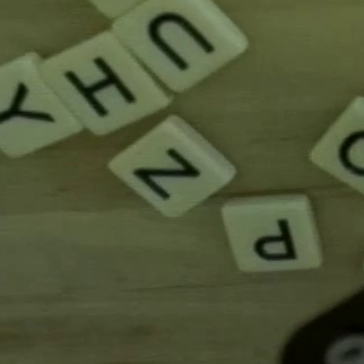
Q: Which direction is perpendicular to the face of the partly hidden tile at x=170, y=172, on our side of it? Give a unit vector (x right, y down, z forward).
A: [-0.33, 0.53, -0.78]
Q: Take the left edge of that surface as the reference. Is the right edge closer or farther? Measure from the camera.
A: Closer
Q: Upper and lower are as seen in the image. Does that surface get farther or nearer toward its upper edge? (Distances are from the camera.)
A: Nearer
